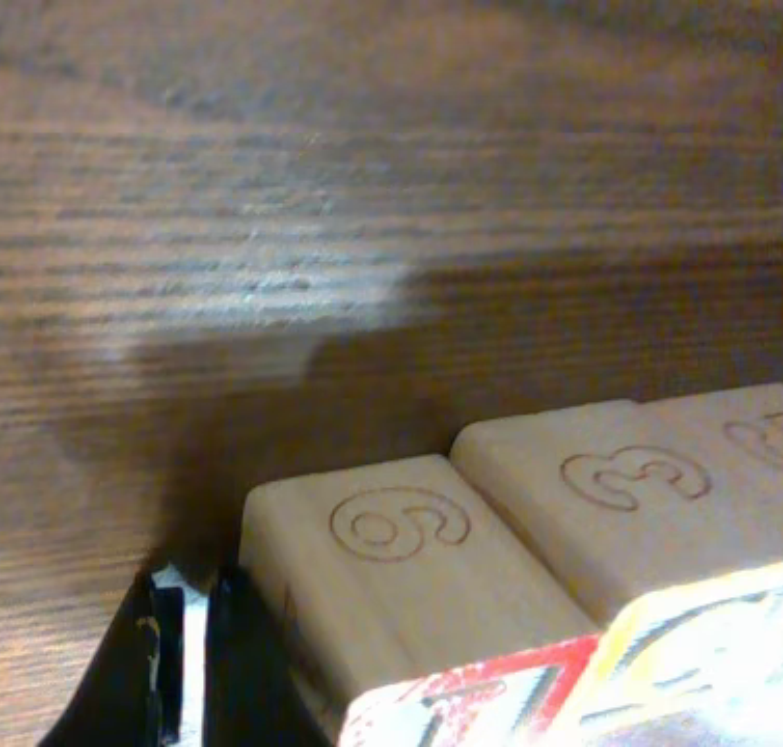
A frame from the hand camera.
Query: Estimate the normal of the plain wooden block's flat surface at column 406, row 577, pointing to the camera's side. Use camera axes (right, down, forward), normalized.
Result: (0.15, -0.83, -0.54)
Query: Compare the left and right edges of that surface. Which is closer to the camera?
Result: left
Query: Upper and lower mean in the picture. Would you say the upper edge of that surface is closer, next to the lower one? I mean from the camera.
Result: no
